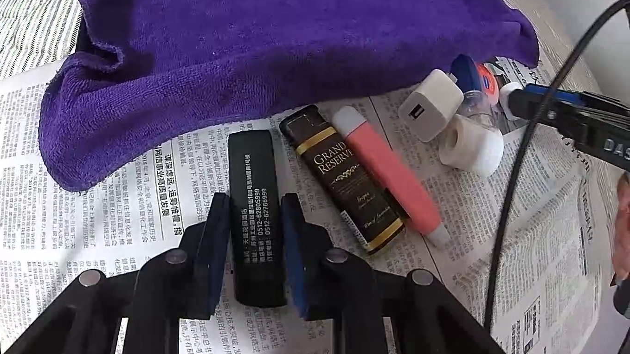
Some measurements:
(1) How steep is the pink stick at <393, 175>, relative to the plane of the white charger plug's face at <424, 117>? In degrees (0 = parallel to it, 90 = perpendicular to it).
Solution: 2°
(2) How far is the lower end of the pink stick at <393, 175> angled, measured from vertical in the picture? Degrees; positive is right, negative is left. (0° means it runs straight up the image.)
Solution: 38
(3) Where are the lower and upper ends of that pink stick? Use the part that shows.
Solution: <443, 244> and <338, 109>
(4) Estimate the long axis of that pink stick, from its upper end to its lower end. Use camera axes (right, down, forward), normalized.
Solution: x=0.60, y=0.79, z=-0.13
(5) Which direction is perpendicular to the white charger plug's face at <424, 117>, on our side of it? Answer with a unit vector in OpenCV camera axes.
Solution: x=-0.73, y=0.55, z=-0.40
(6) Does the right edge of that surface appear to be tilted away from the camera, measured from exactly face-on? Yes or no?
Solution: no
